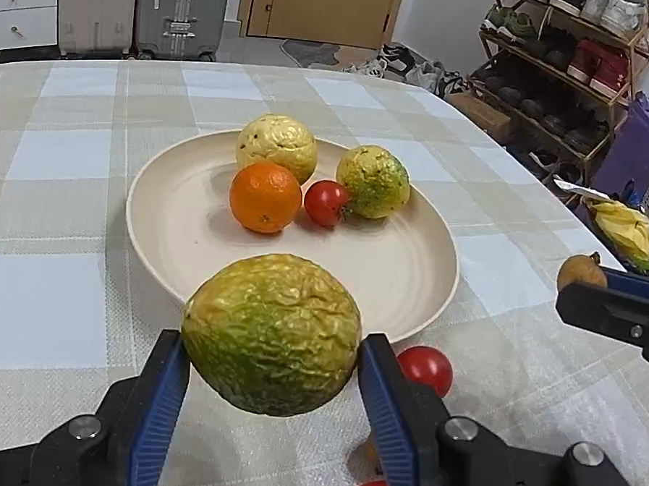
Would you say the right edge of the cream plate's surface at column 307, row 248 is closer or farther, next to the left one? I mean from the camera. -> farther
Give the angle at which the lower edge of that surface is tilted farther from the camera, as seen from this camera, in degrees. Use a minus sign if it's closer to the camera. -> -48
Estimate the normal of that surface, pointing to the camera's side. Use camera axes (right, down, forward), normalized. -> (0.26, -0.73, -0.63)
